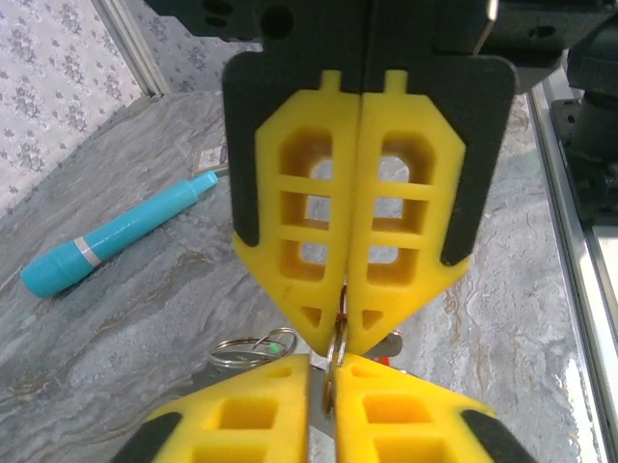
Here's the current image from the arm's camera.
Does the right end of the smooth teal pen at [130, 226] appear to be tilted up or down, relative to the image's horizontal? Up.
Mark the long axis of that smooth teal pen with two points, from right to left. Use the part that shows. [216, 175] and [26, 287]
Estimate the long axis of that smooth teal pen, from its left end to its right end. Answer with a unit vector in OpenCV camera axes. (0.74, -0.55, 0.39)
